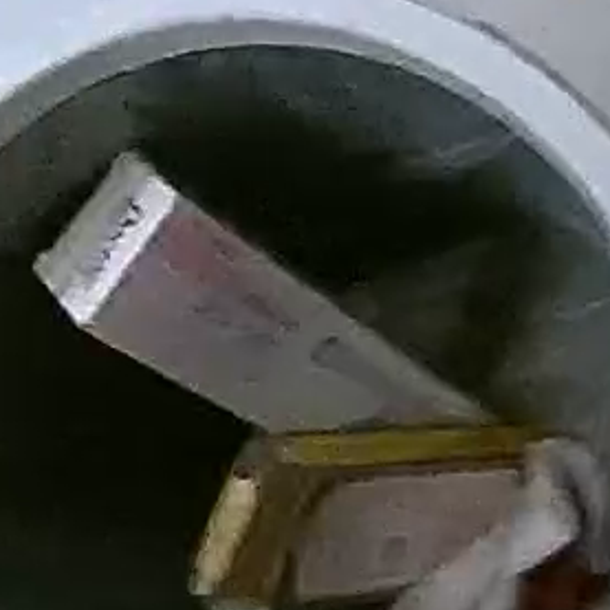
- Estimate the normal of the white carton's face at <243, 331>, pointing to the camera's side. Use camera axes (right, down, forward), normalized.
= (0.33, 0.56, -0.76)
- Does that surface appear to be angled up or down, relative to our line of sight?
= Down
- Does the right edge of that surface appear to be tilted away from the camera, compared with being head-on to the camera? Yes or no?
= Yes
